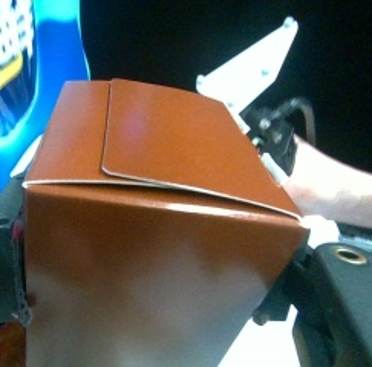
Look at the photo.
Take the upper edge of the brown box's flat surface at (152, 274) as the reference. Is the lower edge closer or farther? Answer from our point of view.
farther
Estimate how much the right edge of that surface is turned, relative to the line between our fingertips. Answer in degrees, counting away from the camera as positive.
-1
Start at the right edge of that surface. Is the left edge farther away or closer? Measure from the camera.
closer
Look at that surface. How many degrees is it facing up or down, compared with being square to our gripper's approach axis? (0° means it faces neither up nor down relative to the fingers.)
down by 14°
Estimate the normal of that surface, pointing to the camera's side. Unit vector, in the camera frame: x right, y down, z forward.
(0.20, 0.52, -0.83)
